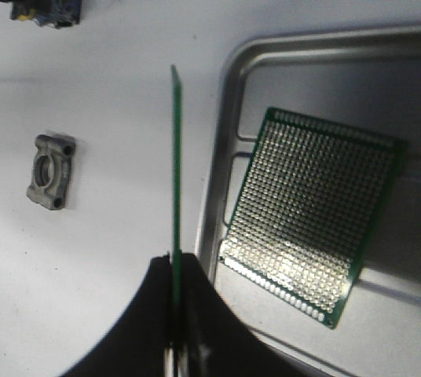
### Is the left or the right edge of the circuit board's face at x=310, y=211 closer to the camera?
right

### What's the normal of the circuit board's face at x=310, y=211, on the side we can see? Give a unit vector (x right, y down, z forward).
(-0.58, -0.02, -0.81)

